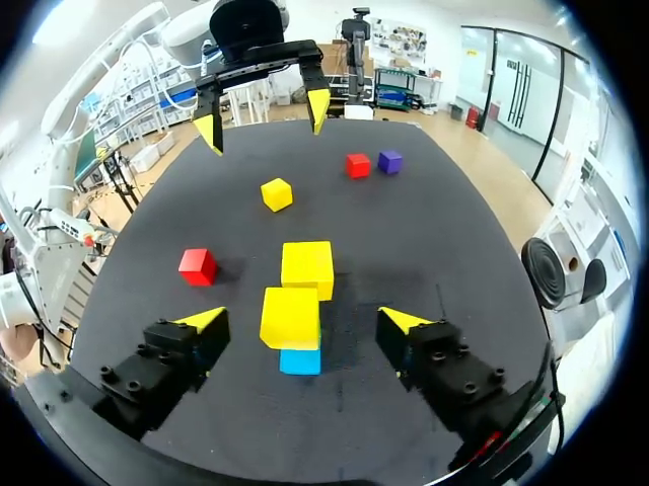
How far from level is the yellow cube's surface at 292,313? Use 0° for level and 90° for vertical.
2 degrees

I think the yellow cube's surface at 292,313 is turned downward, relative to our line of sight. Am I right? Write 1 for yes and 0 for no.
0

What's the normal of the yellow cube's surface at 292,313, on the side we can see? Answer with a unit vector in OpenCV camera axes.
(0.02, -0.61, -0.80)

